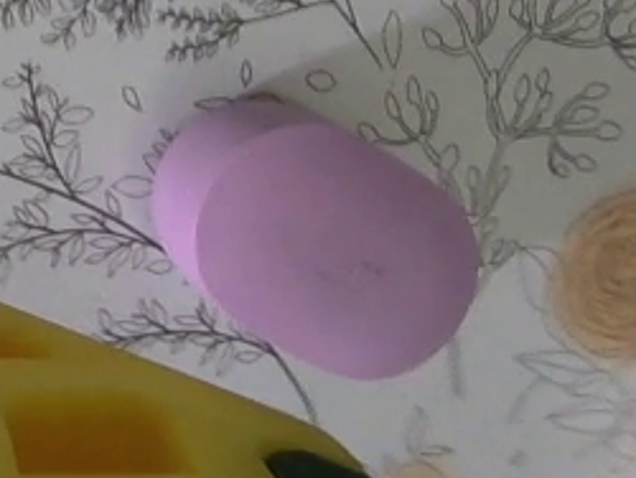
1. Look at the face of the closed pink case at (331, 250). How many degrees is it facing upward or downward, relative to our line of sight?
downward by 25°
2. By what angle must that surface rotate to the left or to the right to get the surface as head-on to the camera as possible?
turn it to the left by 32°
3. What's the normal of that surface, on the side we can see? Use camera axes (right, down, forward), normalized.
x=0.48, y=0.35, z=-0.80
